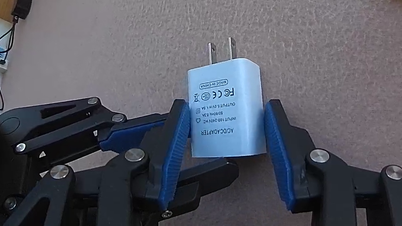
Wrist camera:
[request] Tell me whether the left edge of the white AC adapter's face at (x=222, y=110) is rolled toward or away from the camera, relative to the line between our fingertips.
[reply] Away
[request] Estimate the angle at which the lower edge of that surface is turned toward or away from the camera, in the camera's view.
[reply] Toward by 7 deg
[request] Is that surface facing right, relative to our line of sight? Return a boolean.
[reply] False
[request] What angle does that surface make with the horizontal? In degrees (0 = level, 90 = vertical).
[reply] 3 deg
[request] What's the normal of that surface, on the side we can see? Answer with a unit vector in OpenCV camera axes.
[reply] [-0.56, -0.10, -0.82]
